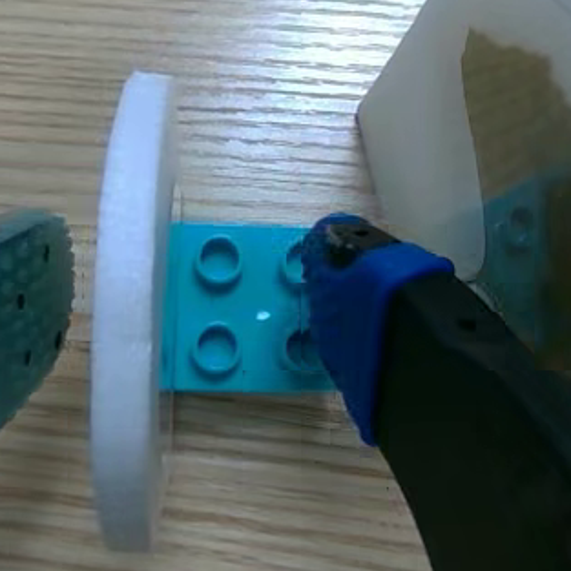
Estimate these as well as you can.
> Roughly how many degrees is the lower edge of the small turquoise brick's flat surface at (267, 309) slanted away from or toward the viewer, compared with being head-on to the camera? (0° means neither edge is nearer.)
6 degrees away
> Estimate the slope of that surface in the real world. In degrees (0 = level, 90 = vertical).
19 degrees
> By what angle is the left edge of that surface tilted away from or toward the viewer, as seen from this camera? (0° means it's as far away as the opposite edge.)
19 degrees toward
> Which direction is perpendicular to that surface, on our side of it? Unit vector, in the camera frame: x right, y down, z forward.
x=0.35, y=0.06, z=-0.93
